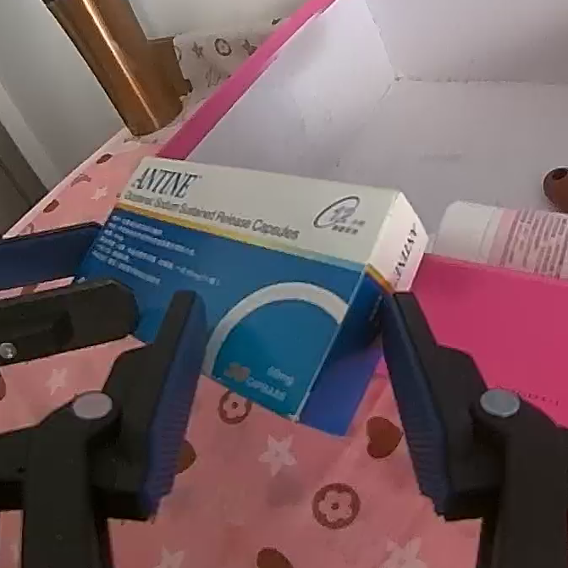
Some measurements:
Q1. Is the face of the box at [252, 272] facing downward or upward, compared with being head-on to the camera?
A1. up

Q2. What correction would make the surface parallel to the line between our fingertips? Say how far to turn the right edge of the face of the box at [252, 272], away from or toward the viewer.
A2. turn it 30 degrees away from the viewer

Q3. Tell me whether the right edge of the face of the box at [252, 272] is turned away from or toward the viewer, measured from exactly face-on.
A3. toward

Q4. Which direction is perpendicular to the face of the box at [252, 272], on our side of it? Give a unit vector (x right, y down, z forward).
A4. (-0.51, -0.34, -0.79)

